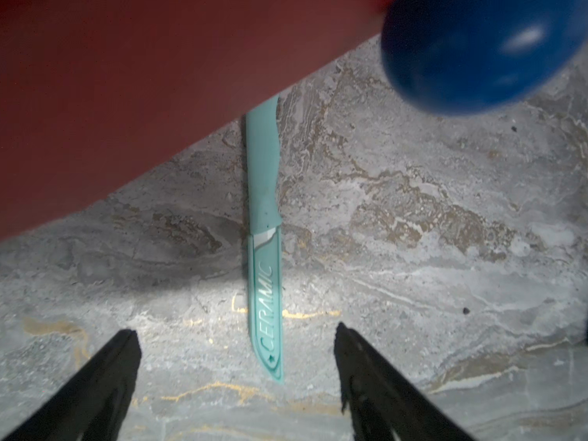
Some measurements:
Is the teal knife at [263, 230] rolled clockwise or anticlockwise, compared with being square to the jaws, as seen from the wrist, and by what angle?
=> anticlockwise by 1 deg
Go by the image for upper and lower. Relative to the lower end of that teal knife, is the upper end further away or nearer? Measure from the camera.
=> nearer
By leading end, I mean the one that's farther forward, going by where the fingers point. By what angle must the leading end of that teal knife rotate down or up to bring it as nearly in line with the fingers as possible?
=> turn it down by 64 deg
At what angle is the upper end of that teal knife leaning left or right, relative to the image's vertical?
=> left by 1 deg
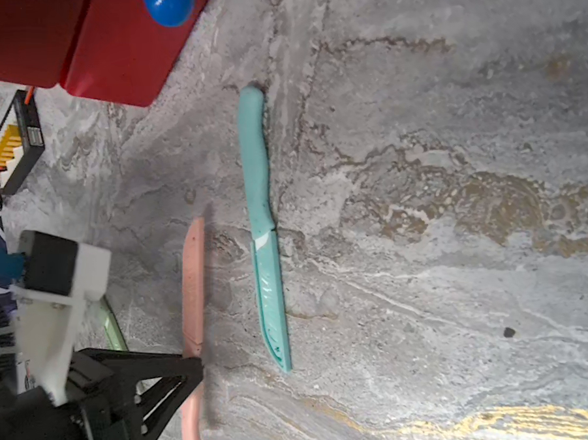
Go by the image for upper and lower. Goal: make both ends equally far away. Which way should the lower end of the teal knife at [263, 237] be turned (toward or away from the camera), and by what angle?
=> turn it away from the camera by 4 deg
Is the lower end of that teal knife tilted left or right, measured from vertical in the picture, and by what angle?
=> right by 6 deg
